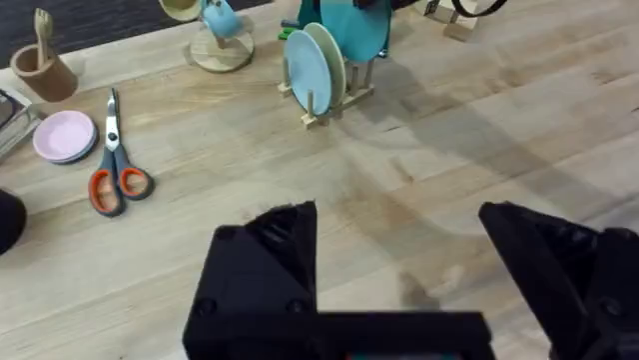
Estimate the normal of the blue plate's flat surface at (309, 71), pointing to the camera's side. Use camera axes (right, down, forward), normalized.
(-0.82, 0.37, -0.44)
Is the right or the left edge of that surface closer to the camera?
the right edge
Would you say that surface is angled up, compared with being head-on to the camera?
no
